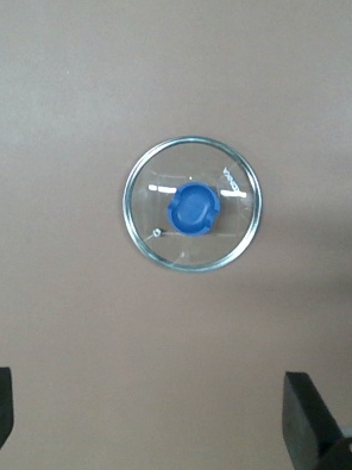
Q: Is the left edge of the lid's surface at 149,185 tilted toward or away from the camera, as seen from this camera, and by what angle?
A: 4° away from the camera.
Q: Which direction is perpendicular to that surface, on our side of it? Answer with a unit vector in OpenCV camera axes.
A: [-0.01, 0.17, -0.99]
